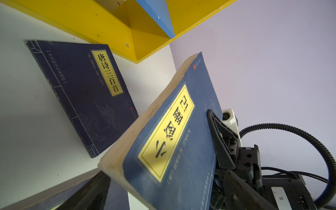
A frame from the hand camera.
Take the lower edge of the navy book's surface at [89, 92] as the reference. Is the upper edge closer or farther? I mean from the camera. Farther
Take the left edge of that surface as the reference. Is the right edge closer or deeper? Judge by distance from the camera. Deeper
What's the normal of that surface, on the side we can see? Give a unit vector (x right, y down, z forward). [0.84, -0.25, -0.48]
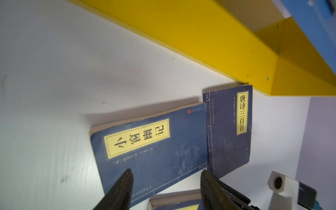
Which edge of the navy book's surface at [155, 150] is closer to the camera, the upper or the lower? The upper edge
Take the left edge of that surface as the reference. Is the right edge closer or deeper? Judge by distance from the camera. Deeper
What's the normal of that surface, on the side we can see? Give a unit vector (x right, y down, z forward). [0.48, 0.14, -0.87]
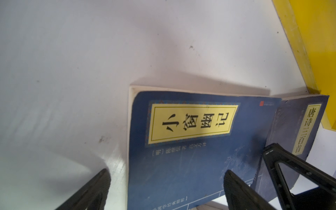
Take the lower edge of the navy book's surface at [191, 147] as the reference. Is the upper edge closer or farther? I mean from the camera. Closer
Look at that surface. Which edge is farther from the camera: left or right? The right edge
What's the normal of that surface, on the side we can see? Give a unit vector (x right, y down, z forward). [0.38, 0.25, -0.89]
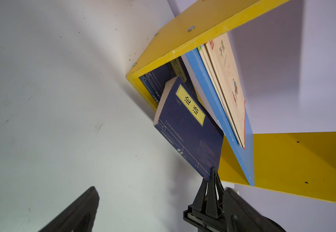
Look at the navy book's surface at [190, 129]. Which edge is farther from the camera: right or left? The right edge
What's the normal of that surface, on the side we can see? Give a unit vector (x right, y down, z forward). [0.68, -0.17, -0.71]
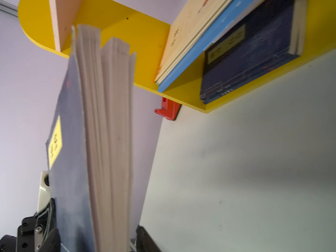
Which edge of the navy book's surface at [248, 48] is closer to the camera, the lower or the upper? The lower edge
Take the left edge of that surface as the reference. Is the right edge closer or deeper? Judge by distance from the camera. Closer
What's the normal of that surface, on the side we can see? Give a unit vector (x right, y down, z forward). [-0.86, -0.28, -0.43]
